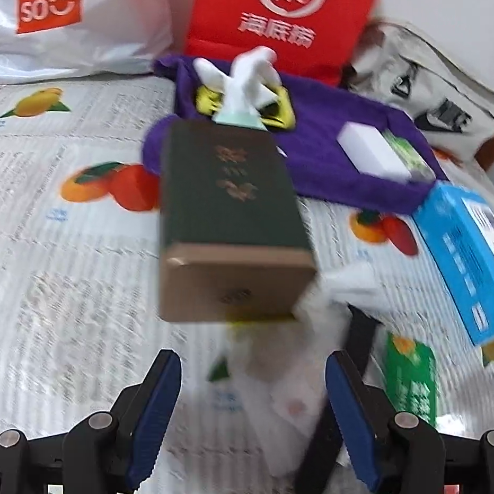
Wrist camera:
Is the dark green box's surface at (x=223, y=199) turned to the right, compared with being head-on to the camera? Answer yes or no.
Yes
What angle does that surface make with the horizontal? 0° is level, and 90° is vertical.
2 degrees
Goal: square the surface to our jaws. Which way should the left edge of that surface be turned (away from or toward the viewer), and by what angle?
Turn it 14 degrees away from the viewer
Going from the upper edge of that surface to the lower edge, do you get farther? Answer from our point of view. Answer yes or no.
No
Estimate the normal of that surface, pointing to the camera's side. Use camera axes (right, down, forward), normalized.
(0.24, -0.59, -0.77)
